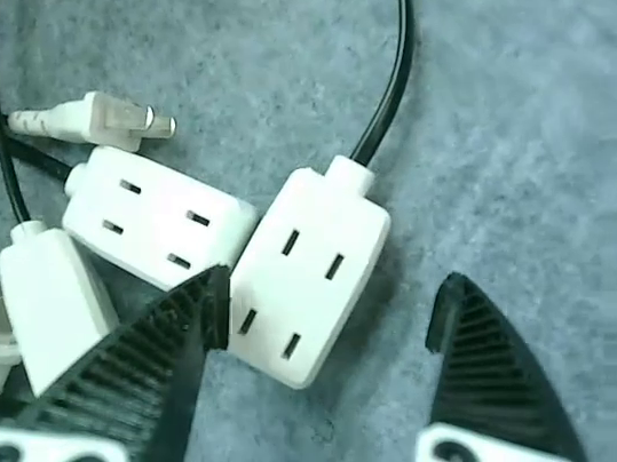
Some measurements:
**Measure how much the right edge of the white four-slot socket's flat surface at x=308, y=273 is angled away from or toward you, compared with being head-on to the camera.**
toward by 5 degrees

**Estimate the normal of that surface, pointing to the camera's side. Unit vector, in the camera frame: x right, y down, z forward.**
x=-0.09, y=-0.08, z=-0.99

